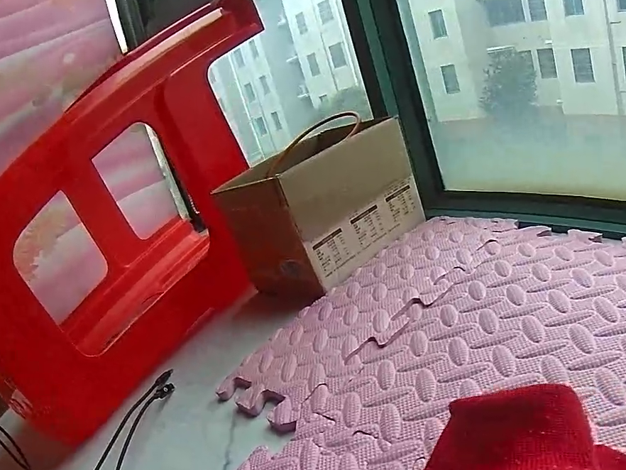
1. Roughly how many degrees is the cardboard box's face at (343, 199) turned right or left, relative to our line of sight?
right by 39°
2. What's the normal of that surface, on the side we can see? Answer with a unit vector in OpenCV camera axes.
x=0.58, y=0.02, z=-0.81
